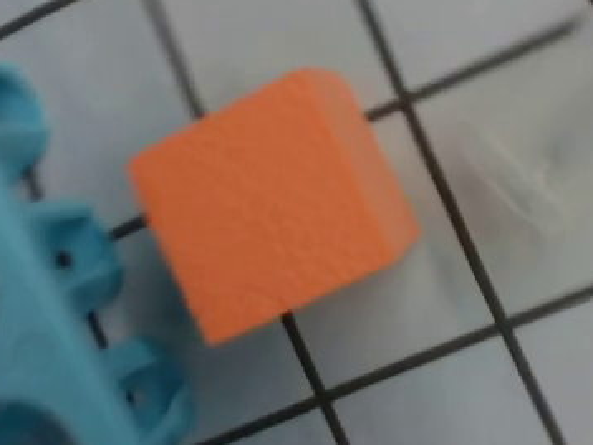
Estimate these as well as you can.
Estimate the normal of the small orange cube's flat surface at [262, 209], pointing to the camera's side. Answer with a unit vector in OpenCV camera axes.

(-0.26, 0.05, -0.96)

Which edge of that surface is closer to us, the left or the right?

The right edge

